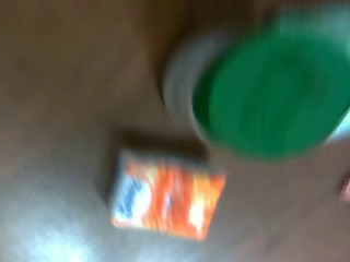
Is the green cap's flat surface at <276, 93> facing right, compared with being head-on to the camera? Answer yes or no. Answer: Yes
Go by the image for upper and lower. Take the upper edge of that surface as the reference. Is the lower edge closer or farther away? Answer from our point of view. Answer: Farther away
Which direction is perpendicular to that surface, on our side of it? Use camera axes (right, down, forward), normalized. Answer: [0.26, 0.24, -0.94]
